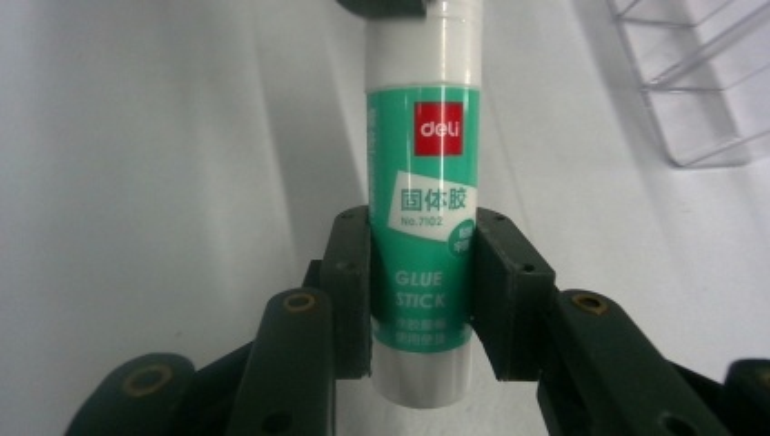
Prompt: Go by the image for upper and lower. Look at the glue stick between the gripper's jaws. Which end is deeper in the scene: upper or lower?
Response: Lower

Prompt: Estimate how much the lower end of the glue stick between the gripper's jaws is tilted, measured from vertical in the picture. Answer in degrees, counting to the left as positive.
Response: 1

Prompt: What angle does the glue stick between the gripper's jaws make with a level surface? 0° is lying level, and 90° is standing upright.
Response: 25°

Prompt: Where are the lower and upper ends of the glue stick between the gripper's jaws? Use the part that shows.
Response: (421, 408) and (424, 1)

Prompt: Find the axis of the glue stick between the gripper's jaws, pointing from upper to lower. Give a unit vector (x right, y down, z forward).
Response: (0.01, 0.99, 0.17)

